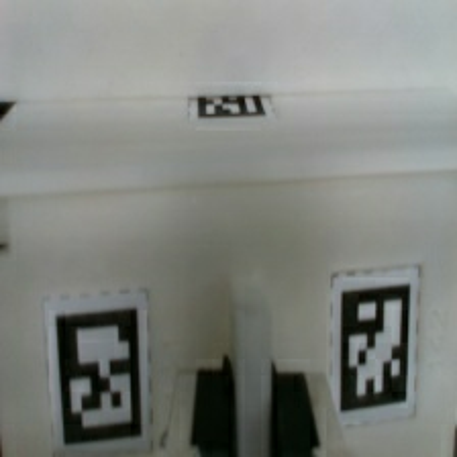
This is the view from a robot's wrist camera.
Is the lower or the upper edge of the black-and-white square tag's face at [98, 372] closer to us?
Upper.

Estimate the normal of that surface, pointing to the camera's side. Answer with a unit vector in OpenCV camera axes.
(0.12, 0.44, -0.89)

